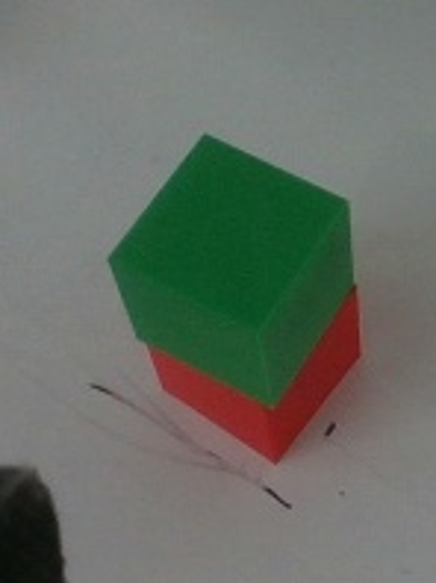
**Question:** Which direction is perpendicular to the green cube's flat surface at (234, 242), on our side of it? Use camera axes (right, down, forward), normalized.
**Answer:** x=-0.17, y=-0.33, z=-0.93

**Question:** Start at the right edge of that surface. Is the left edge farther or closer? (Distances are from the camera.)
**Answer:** Farther

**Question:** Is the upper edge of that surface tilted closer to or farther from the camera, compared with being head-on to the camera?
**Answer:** Farther

